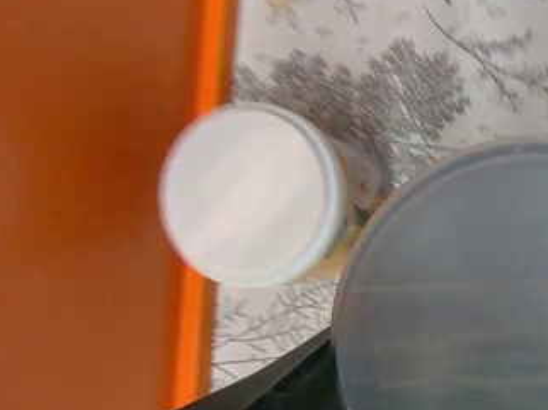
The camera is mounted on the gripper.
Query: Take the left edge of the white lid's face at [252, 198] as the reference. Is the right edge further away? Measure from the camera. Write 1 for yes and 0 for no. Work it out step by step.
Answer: Normal (right, down, forward): [-0.44, -0.06, -0.90]
Result: 0
